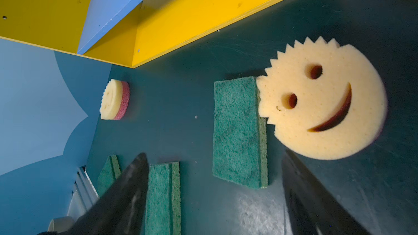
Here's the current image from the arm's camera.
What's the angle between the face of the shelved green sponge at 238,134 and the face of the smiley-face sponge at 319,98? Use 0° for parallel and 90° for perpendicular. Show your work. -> Normal (right, down, forward): x=-0.72, y=-0.05, z=-0.70
Other normal: x=-0.69, y=-0.04, z=-0.72
Result: 2 degrees
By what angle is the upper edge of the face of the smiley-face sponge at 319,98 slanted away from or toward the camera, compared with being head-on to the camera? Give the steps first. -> Normal (right, down, forward): x=-0.69, y=-0.04, z=-0.72
Result: away by 6 degrees
